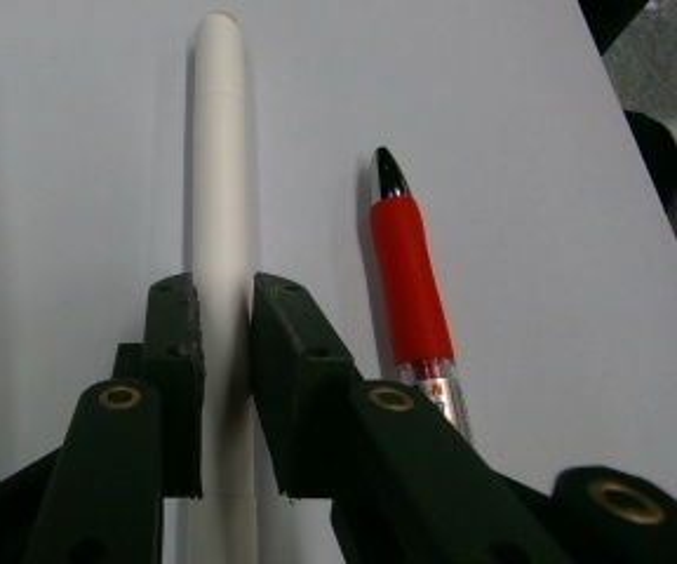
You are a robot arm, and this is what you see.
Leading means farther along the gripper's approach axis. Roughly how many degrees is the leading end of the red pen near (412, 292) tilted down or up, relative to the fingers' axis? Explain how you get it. Ends: upper (377, 149); lower (449, 444)
Axis, lower to upper (right, down, forward): [-0.17, -0.93, 0.33]
Fingers: [-0.28, -0.30, 0.91]
Result: 51 deg up.
